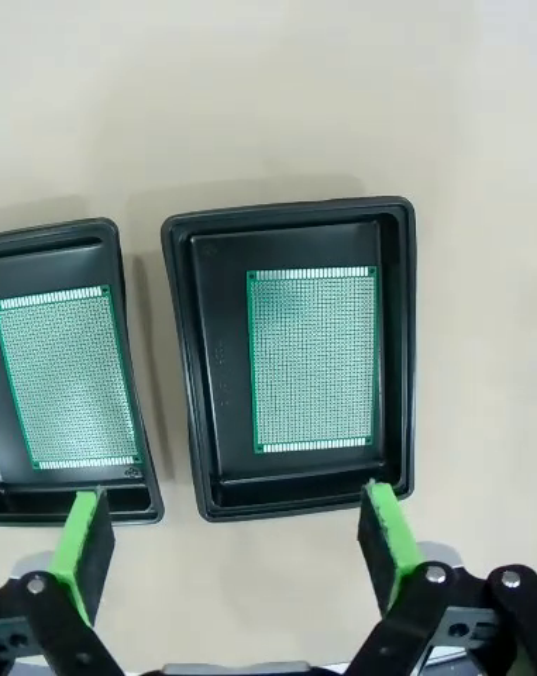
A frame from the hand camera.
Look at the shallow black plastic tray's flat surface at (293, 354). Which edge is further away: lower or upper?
lower
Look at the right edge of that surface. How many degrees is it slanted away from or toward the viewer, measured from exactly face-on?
8 degrees away
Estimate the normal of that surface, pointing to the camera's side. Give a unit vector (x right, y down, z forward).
(0.08, 0.26, -0.96)
